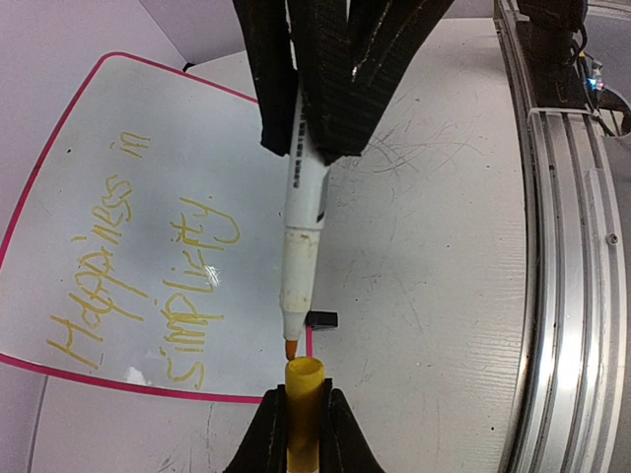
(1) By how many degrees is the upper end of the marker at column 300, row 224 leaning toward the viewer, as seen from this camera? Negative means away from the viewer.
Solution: 10
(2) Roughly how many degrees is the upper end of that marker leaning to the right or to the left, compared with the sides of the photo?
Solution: to the right by 3 deg
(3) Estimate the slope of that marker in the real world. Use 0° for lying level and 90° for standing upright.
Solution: 34 deg
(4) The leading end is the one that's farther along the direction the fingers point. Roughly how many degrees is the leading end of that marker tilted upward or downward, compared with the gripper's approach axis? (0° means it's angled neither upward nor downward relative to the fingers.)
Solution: upward by 74 deg
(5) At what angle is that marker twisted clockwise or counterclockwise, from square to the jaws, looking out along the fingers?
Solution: clockwise by 4 deg
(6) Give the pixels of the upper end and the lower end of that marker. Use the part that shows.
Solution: column 308, row 88 and column 293, row 359
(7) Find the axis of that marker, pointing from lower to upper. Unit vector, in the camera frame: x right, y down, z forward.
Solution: [0.06, -0.98, -0.19]
